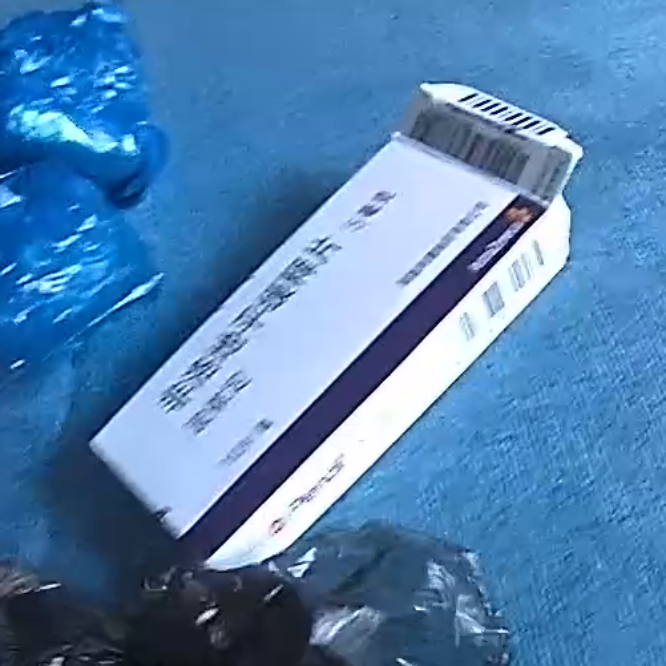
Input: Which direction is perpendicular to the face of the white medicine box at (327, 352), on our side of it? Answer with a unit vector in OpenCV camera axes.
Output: [-0.30, -0.57, -0.77]
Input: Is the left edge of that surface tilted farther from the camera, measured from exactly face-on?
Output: yep
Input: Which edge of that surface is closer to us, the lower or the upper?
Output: lower
